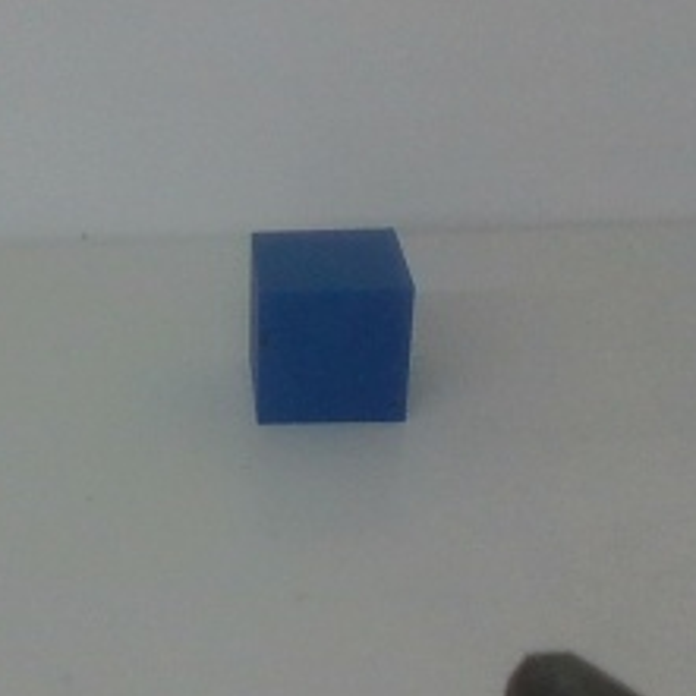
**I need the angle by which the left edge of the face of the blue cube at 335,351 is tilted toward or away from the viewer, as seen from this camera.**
7 degrees toward

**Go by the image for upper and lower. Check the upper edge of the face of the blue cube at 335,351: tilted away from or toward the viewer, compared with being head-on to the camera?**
toward

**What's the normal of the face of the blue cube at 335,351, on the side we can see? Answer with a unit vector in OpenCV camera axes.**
[0.11, 0.52, -0.84]

